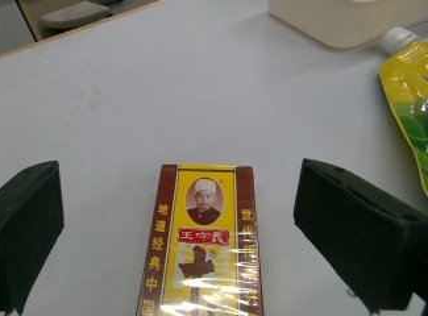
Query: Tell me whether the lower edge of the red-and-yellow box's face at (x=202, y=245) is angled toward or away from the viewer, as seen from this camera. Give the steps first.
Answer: Normal (right, down, forward): x=0.03, y=-0.65, z=-0.76
Result: Toward.
